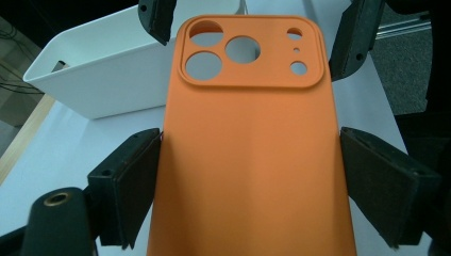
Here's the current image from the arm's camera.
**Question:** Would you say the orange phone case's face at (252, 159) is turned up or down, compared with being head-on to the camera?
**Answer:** Up

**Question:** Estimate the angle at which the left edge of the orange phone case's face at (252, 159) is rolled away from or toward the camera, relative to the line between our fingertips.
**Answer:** Away by 1 degree

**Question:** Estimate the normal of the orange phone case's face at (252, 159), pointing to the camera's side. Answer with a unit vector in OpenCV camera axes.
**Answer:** [-0.02, -0.34, -0.94]

